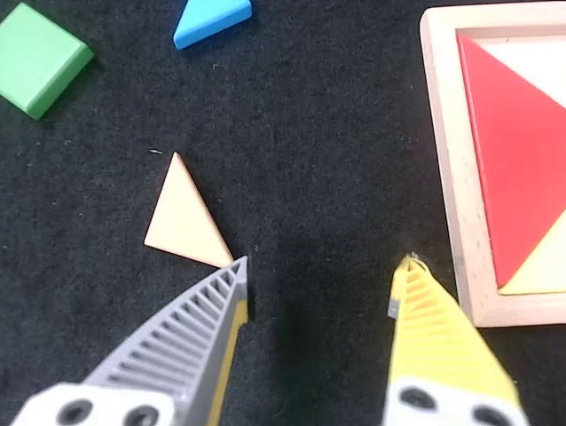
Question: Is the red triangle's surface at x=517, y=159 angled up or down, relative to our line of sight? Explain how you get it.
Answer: Normal (right, down, forward): [0.00, -0.19, -0.98]
Result: Up.

